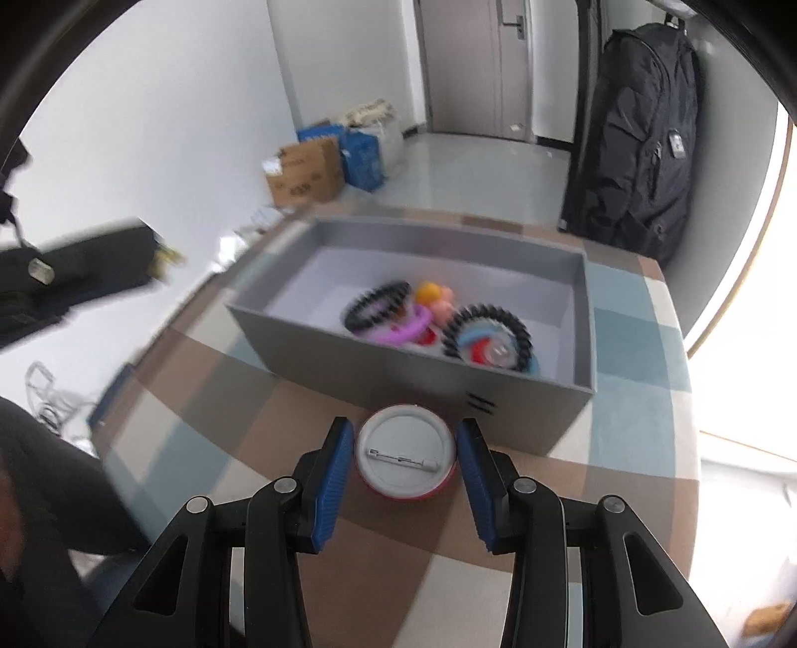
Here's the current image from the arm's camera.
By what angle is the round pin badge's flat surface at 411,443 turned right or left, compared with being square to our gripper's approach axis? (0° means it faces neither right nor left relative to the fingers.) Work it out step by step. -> Normal (right, down, forward): [-0.05, -0.55, -0.83]
Fingers: [0.02, -0.18, 0.98]
Result: 2 deg left
